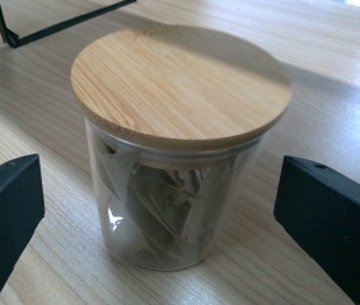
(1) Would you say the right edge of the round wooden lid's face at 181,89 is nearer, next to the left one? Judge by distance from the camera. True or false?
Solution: False
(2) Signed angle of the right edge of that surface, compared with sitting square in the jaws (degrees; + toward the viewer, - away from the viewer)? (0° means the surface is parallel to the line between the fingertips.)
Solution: 1
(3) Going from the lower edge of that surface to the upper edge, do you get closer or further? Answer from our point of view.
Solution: Further
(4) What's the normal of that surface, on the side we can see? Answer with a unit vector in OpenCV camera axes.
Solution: x=0.10, y=-0.69, z=-0.72
